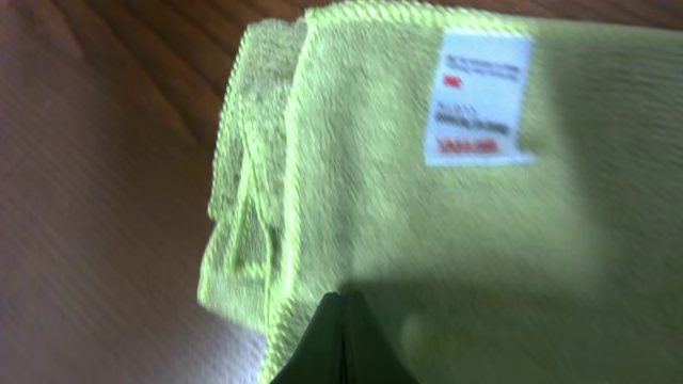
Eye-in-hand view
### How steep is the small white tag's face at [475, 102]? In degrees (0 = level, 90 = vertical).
3 deg

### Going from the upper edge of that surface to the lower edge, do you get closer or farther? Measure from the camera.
closer

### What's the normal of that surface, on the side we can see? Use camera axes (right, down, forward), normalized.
x=-0.14, y=-0.11, z=-0.98

